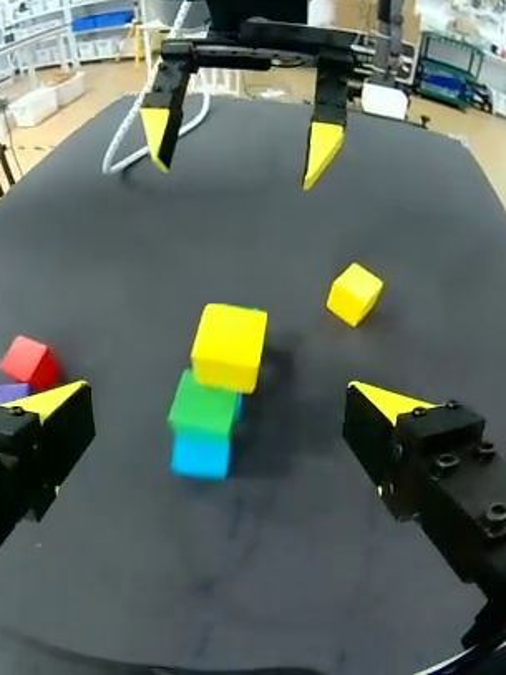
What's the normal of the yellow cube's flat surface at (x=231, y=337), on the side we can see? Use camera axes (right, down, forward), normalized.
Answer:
x=0.06, y=-0.49, z=-0.87
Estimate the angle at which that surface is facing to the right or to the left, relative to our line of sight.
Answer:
to the right by 1°
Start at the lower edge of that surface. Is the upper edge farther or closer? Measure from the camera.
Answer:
farther
